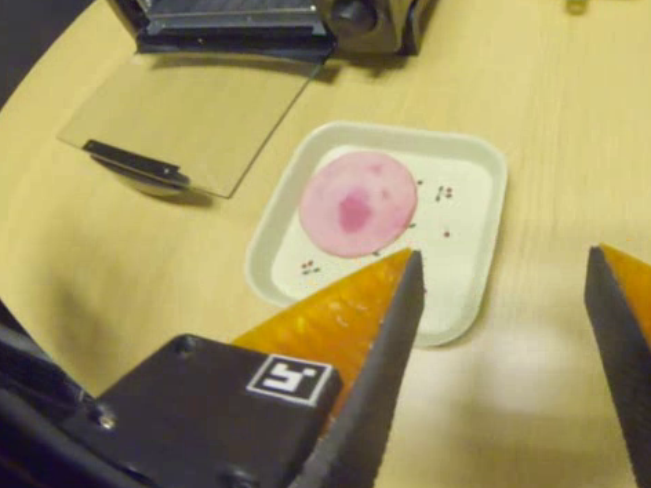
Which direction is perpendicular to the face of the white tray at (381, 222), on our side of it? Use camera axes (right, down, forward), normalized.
x=-0.39, y=-0.31, z=-0.87
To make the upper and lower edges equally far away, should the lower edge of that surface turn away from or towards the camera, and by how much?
Turn it away from the camera by 22°
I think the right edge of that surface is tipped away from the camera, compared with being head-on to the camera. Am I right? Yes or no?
No
